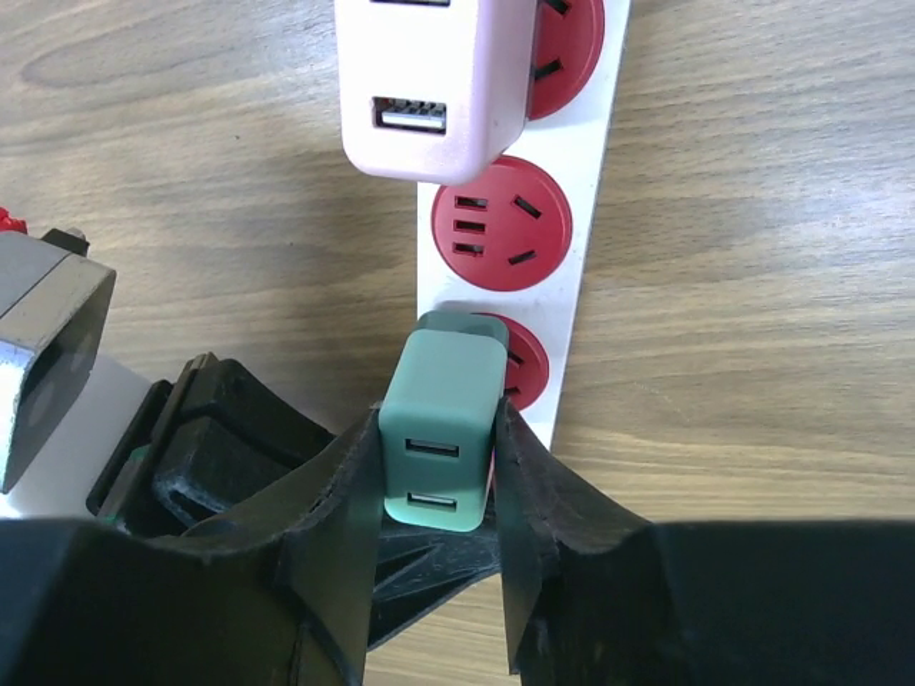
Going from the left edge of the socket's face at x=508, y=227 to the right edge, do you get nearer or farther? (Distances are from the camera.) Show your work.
Normal (right, down, forward): x=-0.24, y=0.56, z=-0.79
Result: nearer
